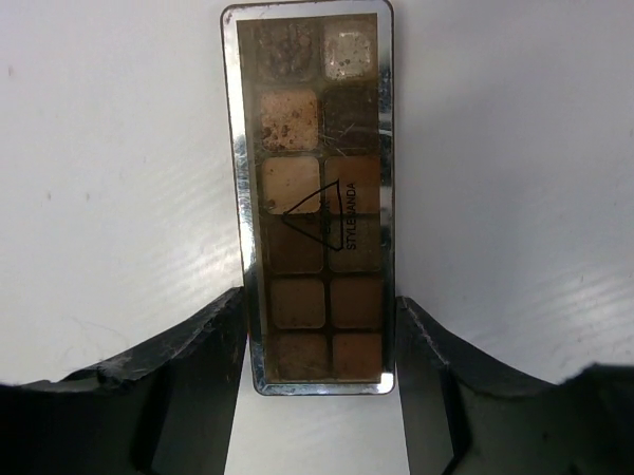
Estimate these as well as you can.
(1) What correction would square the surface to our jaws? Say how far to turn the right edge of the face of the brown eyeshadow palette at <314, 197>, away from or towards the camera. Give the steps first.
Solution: Normal (right, down, forward): (-0.09, 0.18, -0.98)
Line between the fingertips: (1.00, 0.01, -0.06)
Result: turn it away from the camera by 2 degrees
